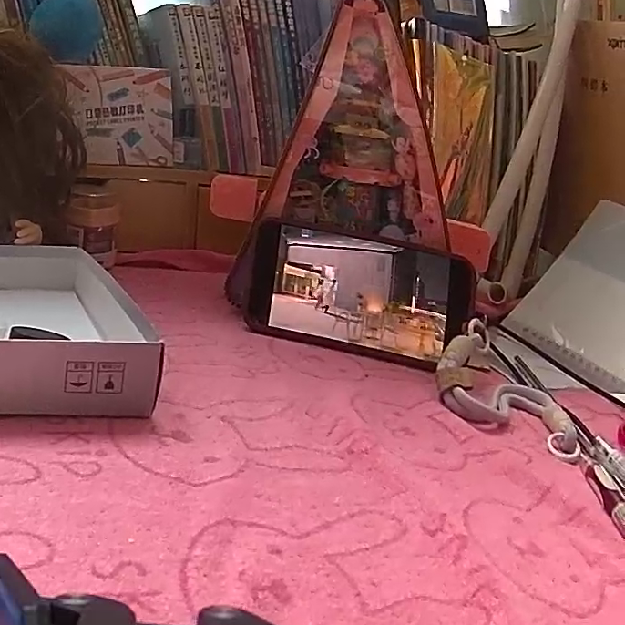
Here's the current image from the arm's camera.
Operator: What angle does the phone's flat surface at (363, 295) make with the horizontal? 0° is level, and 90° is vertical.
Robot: 63 degrees
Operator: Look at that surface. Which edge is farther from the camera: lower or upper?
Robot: upper
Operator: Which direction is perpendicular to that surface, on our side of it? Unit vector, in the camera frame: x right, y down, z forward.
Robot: (0.04, -0.24, -0.97)
